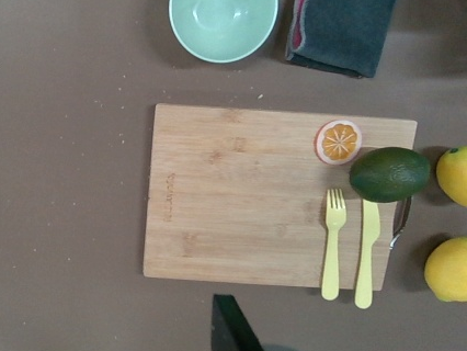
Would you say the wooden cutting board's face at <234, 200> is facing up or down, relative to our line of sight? Down
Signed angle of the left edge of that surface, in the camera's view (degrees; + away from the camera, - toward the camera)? -13
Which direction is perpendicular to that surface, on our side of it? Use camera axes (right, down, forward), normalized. (0.22, 0.28, -0.93)
